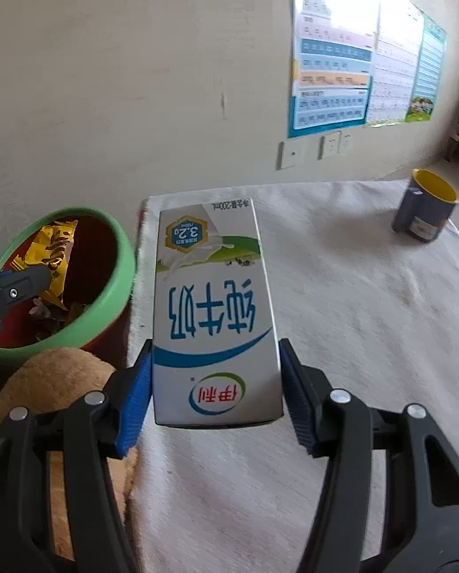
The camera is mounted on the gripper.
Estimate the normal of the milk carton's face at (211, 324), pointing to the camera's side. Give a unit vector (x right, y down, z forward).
(-0.07, -0.43, -0.90)
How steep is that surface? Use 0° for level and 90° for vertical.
10°
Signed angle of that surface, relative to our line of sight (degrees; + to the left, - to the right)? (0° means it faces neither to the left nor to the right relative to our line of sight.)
8
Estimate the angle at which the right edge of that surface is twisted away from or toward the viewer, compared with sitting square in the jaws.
Toward by 7°
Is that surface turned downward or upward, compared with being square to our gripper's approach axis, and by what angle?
Up by 42°
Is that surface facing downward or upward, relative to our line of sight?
Up
